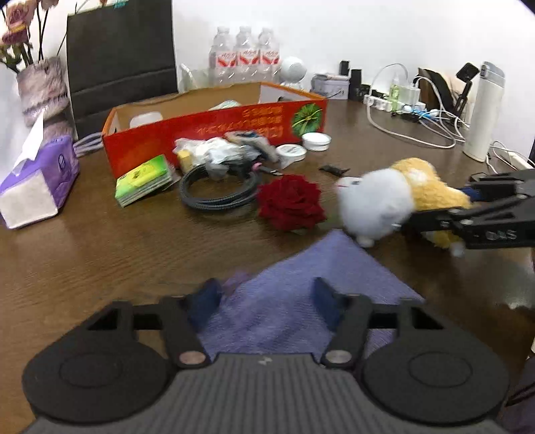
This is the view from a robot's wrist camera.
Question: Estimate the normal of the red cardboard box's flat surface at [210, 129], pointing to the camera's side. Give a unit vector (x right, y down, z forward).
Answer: x=0.48, y=0.55, z=-0.69

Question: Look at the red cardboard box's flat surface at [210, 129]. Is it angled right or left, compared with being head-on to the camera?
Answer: Right

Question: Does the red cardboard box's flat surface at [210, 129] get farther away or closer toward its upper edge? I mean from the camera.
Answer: Closer

